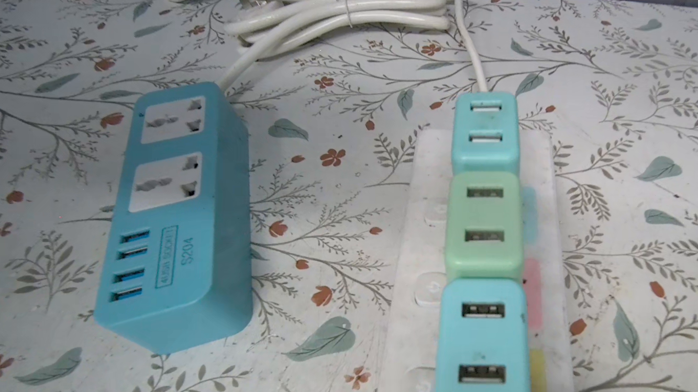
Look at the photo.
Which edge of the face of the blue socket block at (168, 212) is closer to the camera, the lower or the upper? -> lower
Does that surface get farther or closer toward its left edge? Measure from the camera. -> farther
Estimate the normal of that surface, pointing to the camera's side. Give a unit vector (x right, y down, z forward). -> (-0.29, -0.68, -0.68)
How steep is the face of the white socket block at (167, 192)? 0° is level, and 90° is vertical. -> 0°
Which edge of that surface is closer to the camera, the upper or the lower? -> lower
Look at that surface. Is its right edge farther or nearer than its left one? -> nearer
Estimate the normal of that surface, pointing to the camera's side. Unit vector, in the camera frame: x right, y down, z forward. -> (-0.28, -0.68, -0.67)
